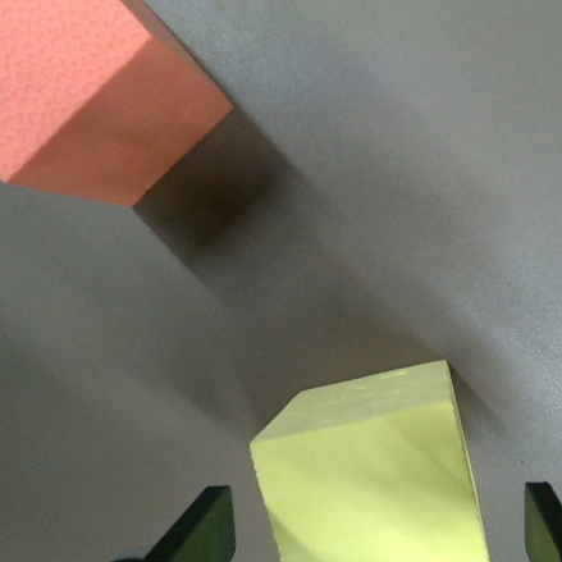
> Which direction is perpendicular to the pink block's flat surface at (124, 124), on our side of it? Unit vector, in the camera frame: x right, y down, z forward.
x=0.66, y=0.74, z=-0.14
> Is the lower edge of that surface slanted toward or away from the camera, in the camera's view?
away from the camera
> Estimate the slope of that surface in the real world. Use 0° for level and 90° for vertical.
89°
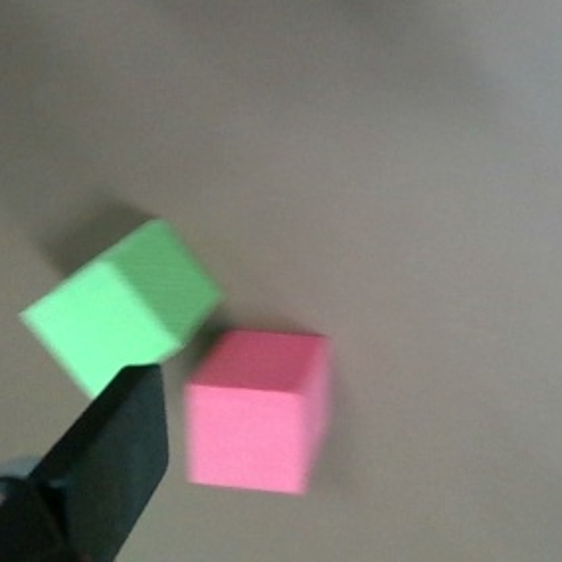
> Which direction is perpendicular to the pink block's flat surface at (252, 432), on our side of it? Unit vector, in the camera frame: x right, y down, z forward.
x=-0.29, y=0.40, z=-0.87
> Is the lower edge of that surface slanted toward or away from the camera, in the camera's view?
away from the camera
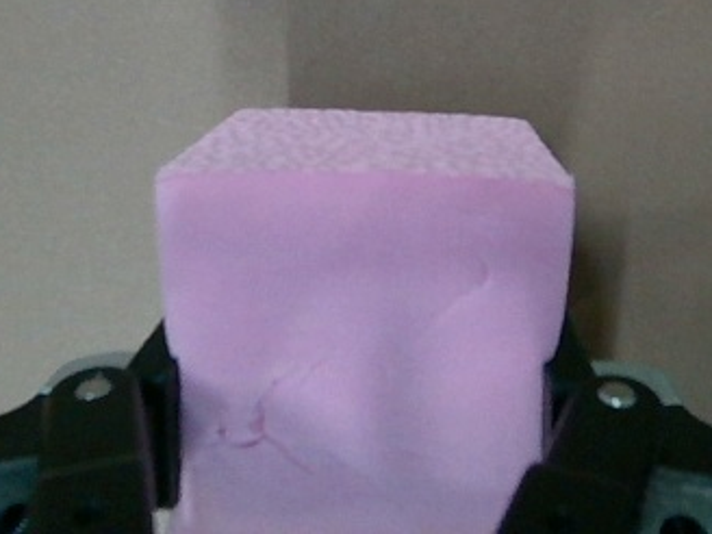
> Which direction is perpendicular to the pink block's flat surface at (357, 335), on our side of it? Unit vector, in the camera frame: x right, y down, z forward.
x=-0.06, y=0.35, z=-0.93
